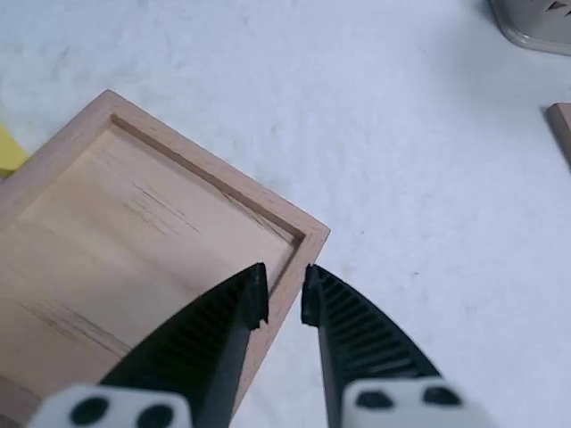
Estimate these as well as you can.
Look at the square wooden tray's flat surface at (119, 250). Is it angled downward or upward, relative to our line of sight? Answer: up
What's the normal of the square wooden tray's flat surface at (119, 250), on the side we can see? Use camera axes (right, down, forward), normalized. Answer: [0.24, -0.41, -0.88]
